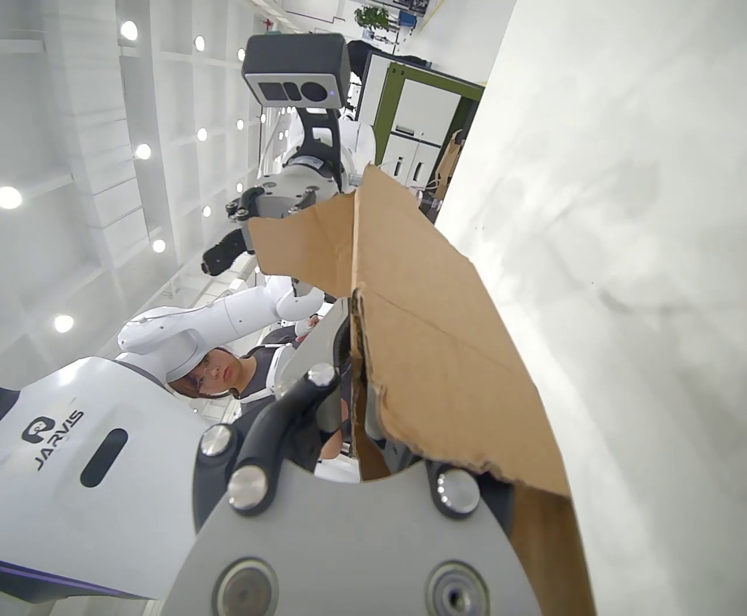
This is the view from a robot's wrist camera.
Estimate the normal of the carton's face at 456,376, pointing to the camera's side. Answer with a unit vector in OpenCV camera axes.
(0.36, -0.61, -0.70)
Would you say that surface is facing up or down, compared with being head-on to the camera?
Up.
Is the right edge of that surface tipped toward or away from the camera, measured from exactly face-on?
Away.
